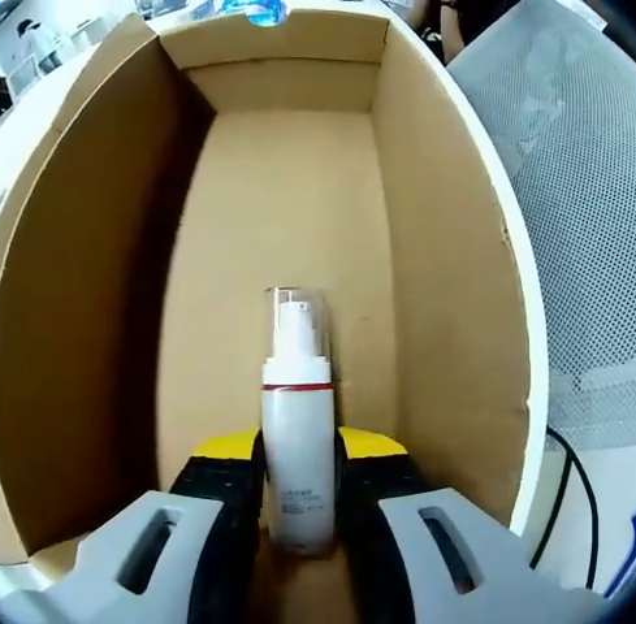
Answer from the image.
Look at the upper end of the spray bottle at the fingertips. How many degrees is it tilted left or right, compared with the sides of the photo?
2° left
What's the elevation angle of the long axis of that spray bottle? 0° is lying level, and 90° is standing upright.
11°
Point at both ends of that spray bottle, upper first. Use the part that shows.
(295,287) and (303,556)
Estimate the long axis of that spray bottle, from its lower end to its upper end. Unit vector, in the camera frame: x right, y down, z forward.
(-0.05, -0.91, 0.40)
